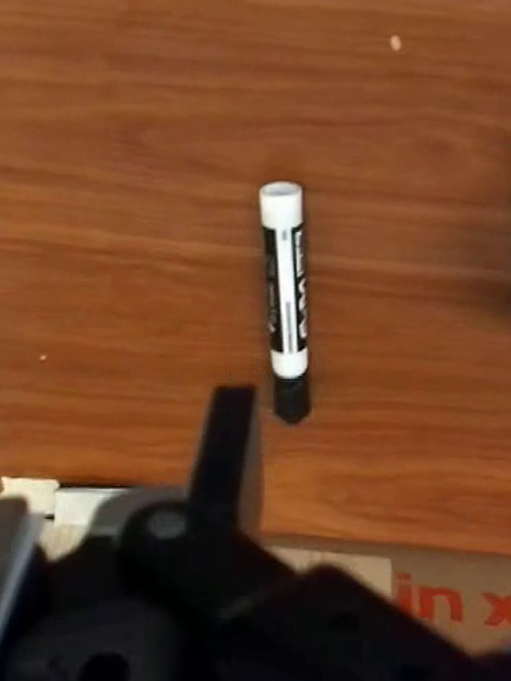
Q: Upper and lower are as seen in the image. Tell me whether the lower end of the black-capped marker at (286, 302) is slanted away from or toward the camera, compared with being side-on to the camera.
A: away
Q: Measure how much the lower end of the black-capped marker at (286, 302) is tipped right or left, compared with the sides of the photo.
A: right by 3°
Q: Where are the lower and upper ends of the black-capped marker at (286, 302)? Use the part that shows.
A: (292, 423) and (281, 181)
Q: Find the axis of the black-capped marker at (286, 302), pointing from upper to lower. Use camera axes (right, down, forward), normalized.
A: [0.06, 0.87, 0.48]
